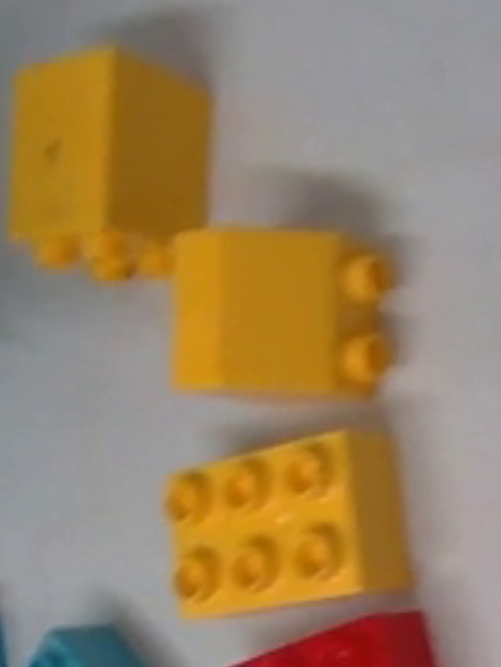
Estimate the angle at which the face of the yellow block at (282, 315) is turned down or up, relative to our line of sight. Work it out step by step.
Normal (right, down, forward): [0.12, -0.13, -0.98]
Result: Up by 8°

